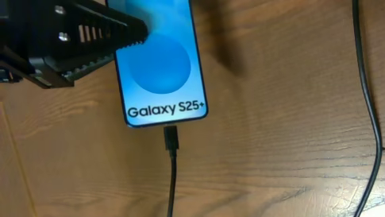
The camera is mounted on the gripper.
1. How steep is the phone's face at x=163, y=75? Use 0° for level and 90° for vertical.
46°
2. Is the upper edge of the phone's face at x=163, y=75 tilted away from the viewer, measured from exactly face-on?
yes
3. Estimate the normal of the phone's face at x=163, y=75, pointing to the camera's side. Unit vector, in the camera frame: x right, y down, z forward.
[-0.03, -0.18, -0.98]
